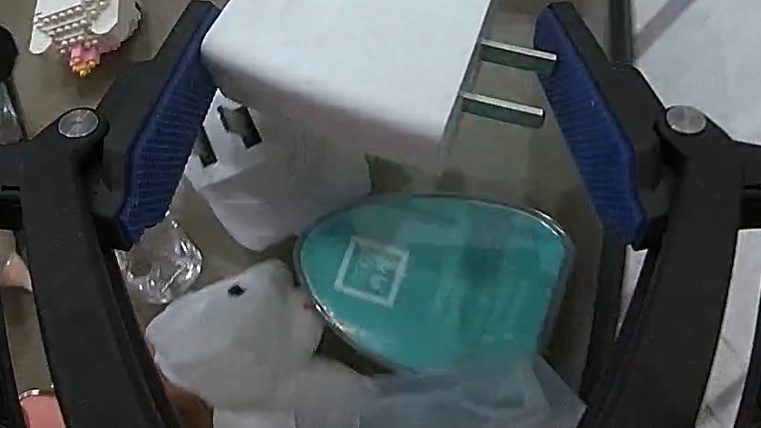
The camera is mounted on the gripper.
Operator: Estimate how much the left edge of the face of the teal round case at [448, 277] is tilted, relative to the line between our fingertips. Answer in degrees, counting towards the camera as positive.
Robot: -6
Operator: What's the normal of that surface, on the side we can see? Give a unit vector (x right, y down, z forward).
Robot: [-0.10, -0.06, -0.99]
